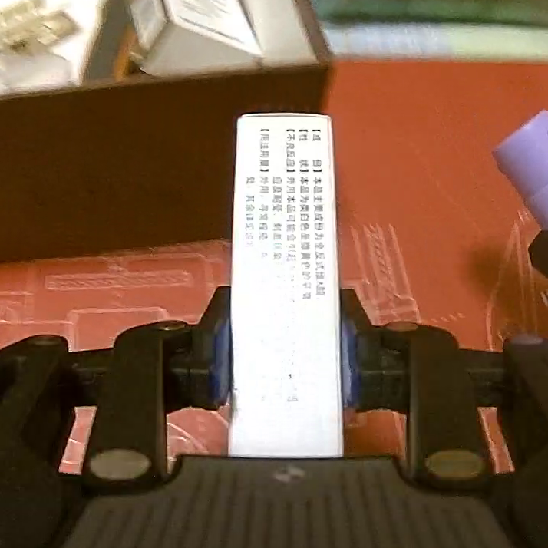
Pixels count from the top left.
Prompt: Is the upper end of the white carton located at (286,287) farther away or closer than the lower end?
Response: Farther away

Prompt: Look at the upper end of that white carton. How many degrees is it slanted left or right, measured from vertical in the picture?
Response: Left by 1°

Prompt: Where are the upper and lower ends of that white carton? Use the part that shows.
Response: (284,113) and (289,459)

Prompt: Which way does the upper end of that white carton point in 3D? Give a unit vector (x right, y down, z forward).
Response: [-0.01, -0.97, 0.25]

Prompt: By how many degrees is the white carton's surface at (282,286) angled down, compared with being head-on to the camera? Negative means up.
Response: -14

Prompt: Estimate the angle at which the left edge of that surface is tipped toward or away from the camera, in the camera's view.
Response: Toward by 2°

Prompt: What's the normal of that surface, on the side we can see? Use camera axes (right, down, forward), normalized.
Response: [0.03, -0.26, -0.97]

